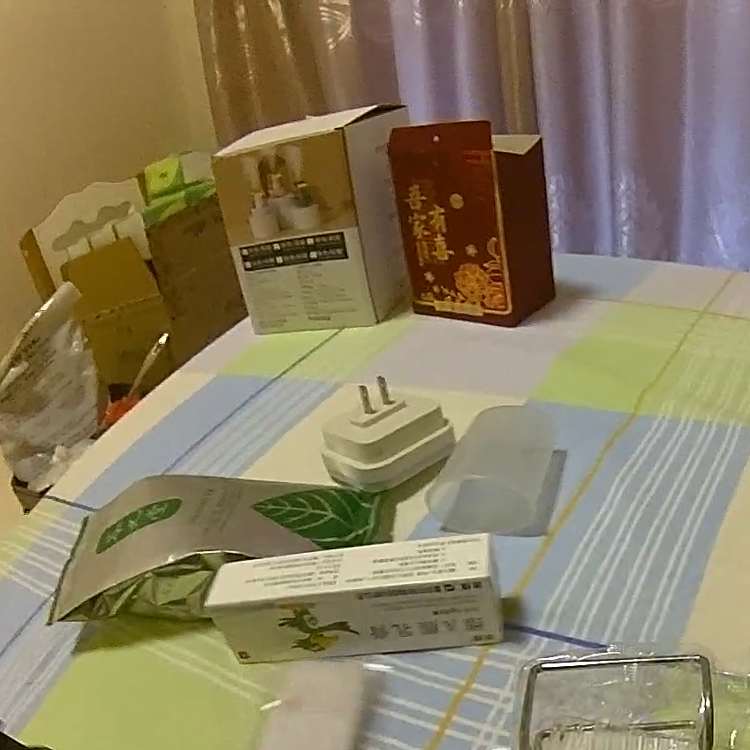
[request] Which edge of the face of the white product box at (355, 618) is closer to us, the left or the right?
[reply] Right
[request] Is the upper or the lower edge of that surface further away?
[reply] Lower
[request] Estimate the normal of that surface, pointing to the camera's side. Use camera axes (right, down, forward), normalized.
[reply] [-0.19, 0.38, -0.91]
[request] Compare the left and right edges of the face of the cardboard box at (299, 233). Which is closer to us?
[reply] Right
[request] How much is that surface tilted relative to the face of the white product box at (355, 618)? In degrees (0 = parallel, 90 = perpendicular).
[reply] 15°
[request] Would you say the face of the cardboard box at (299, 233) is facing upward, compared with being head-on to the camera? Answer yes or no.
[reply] No
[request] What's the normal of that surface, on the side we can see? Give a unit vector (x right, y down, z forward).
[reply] [-0.39, 0.49, -0.78]
